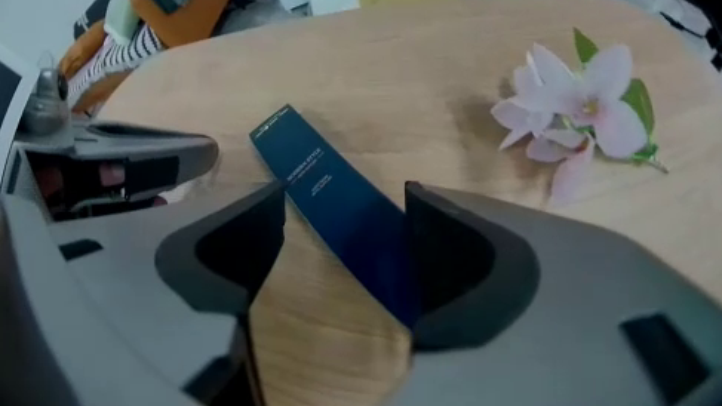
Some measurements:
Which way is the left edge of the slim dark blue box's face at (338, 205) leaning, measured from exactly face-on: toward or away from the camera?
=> away
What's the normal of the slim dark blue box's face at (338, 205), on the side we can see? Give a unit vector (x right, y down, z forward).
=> x=-0.21, y=-0.11, z=-0.97
